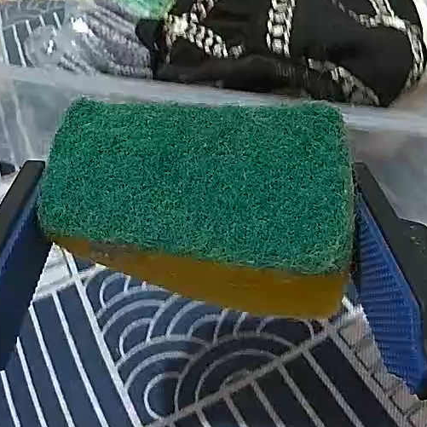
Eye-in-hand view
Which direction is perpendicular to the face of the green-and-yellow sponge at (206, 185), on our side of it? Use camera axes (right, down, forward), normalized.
x=-0.08, y=-0.36, z=-0.93
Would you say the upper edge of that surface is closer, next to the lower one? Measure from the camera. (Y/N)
N
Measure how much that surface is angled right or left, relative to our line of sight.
6 degrees left
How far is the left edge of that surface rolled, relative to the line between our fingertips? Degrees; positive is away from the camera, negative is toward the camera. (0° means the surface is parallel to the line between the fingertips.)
7
